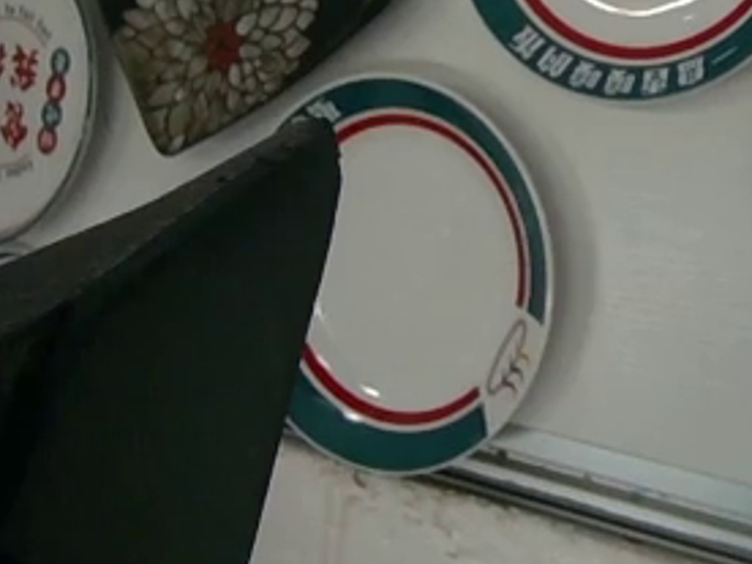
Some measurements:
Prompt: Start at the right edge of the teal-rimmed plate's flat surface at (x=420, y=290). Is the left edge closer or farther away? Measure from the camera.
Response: farther away

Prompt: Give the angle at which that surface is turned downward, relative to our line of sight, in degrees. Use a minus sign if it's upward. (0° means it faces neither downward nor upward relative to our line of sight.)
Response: 12

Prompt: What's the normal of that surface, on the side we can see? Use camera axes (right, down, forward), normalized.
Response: x=-0.61, y=0.16, z=-0.78

